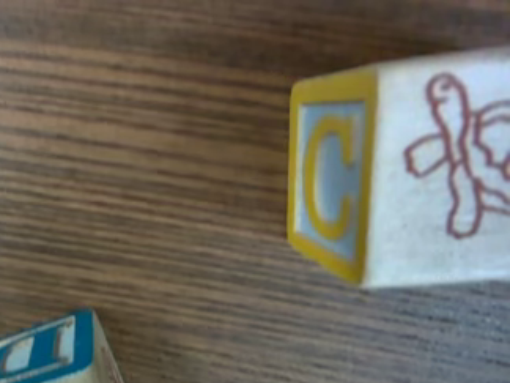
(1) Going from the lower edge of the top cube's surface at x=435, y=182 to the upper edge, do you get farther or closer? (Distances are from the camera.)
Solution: Closer.
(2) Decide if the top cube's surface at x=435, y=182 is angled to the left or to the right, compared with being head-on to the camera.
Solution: To the right.
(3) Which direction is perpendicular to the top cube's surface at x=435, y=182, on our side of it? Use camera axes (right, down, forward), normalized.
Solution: (0.30, 0.12, -0.95)
